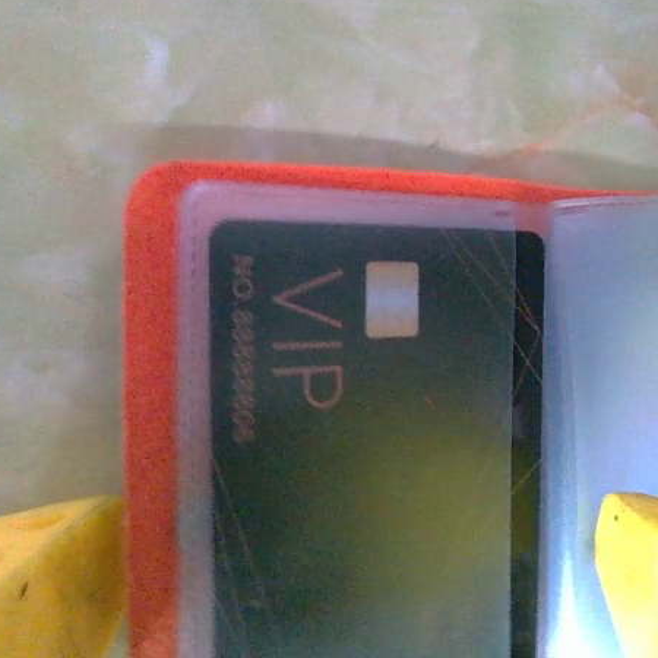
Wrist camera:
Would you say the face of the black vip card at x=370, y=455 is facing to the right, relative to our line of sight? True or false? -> True.
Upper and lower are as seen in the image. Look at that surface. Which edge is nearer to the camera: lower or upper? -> Upper.
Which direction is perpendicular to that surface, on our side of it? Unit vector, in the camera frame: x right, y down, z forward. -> (0.30, 0.09, -0.95)
